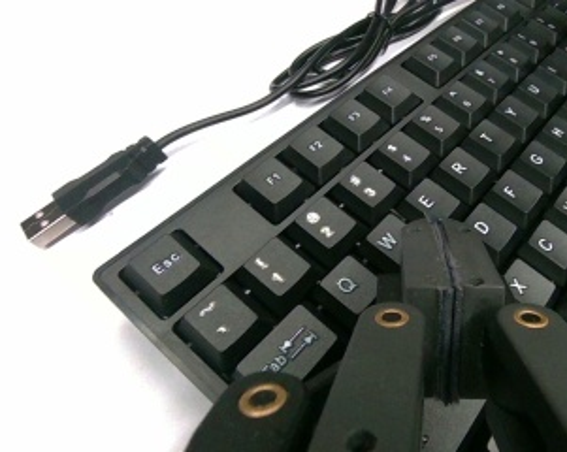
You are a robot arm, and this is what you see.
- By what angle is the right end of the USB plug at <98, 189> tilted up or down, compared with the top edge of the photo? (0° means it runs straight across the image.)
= up by 37 degrees
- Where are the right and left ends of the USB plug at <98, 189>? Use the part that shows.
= <158, 144> and <30, 240>
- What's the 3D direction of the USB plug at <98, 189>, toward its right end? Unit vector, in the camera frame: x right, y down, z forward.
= x=0.68, y=-0.70, z=0.22
